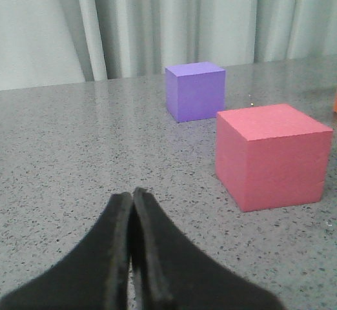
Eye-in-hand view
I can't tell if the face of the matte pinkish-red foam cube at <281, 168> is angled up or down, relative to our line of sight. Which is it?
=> Down.
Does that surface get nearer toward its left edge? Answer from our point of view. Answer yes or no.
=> Yes.
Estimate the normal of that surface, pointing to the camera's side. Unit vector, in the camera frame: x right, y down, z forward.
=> (0.19, 0.44, -0.88)
